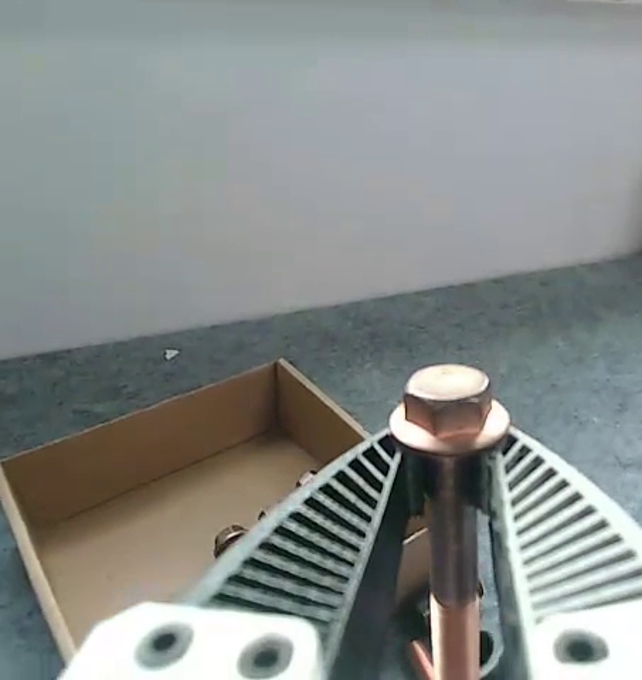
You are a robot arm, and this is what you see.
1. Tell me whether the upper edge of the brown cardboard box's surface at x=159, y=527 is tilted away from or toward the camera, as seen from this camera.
away
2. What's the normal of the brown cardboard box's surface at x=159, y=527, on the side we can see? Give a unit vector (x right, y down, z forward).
[0.00, -0.84, -0.54]
